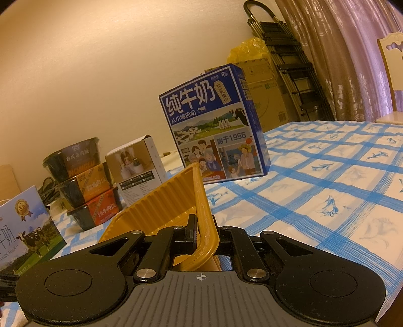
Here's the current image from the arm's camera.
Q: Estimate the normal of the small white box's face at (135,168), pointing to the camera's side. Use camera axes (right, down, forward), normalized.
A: [0.08, 0.19, -0.98]
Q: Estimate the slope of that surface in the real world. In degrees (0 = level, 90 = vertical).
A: 89 degrees.
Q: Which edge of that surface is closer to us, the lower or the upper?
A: The upper edge.
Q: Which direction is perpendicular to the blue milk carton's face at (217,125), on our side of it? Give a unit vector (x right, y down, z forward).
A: [-0.44, 0.34, -0.83]
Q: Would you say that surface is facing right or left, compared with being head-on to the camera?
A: Left.
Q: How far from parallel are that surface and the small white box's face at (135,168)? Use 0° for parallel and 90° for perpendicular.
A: 32 degrees.
